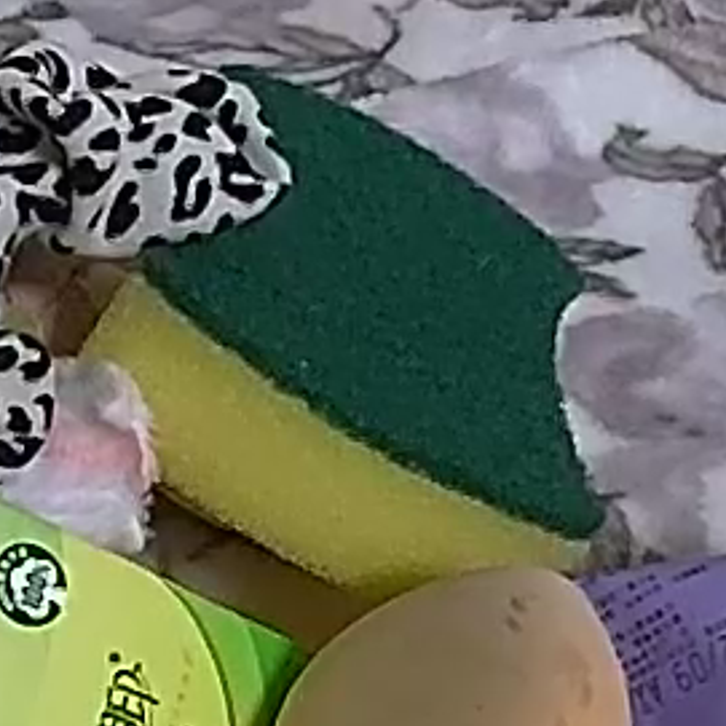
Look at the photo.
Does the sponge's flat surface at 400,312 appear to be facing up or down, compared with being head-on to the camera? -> Up
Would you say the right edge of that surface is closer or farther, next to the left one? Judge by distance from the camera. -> Farther
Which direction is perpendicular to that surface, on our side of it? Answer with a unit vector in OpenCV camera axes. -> (0.53, -0.69, -0.49)
